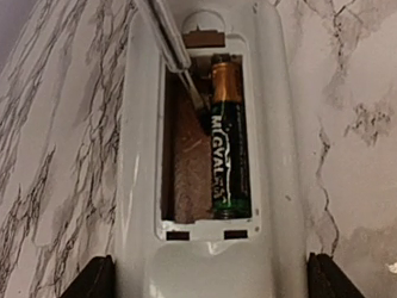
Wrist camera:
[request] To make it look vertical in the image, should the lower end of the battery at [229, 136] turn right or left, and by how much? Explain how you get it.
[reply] Ends: lower [233, 218]; upper [223, 54]
Result: turn it left by 3°
